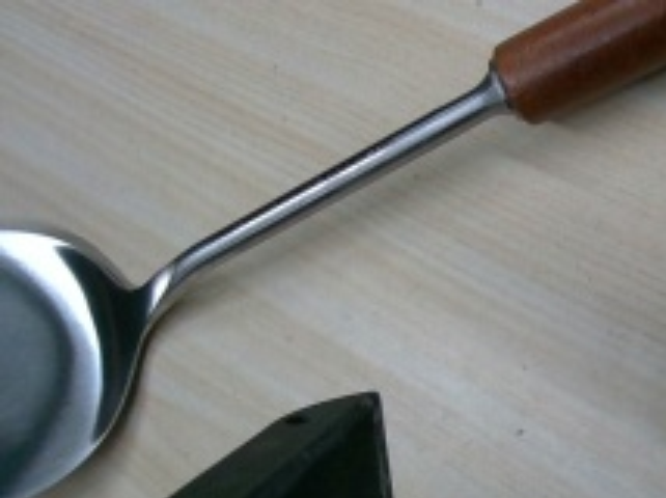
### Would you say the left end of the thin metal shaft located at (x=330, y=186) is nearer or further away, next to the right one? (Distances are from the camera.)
further away

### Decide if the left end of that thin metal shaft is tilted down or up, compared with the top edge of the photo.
down

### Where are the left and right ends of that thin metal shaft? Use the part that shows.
(x=131, y=295) and (x=504, y=91)

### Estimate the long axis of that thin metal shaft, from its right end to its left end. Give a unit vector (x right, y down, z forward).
(-0.70, 0.40, 0.59)

